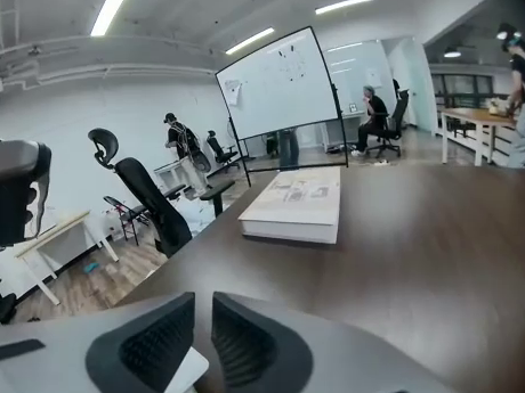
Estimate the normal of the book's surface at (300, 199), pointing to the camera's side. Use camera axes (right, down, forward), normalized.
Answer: (-0.21, -0.90, -0.39)
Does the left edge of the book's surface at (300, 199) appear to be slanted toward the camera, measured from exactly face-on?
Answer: No
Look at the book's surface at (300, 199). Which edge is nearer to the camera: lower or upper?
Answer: The lower edge
